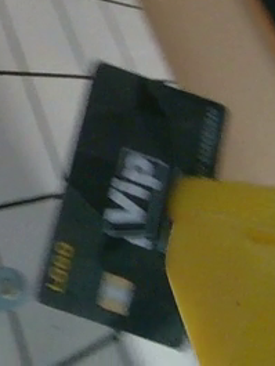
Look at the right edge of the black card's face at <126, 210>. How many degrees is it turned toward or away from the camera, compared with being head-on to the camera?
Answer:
25 degrees away
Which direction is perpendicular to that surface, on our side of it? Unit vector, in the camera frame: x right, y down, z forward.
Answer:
x=0.44, y=-0.01, z=-0.90
